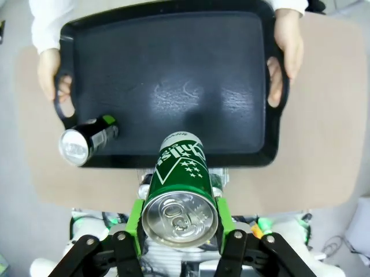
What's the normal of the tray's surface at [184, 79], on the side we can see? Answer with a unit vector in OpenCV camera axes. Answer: x=-0.10, y=0.25, z=-0.96
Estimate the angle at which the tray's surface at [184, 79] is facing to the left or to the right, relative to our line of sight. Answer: 6 degrees left
